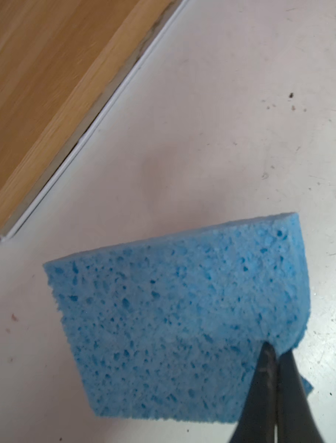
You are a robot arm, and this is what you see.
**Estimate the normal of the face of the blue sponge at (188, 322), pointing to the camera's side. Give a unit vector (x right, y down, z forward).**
x=-0.56, y=0.15, z=-0.81

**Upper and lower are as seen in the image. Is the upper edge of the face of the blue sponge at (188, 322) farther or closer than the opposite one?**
Closer

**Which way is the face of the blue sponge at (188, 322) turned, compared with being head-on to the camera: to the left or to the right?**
To the left

